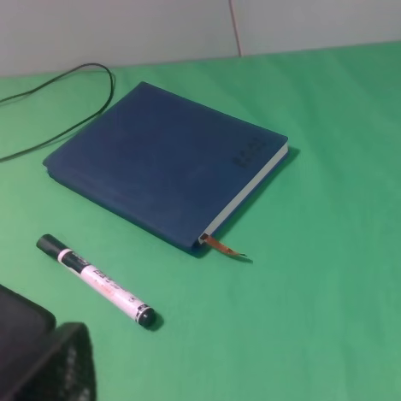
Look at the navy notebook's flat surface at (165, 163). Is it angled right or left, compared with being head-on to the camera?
Left

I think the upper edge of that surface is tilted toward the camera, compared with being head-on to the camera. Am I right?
No

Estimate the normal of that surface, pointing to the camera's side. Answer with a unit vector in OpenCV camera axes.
x=-0.23, y=-0.67, z=-0.71

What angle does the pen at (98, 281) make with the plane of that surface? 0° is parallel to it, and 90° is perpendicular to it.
0 degrees

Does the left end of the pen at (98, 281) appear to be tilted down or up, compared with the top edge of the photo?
Up

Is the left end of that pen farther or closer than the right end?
Farther

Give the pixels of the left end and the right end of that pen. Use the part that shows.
(40, 237) and (154, 322)

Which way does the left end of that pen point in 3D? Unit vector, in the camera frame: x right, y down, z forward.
x=-0.70, y=-0.39, z=0.60

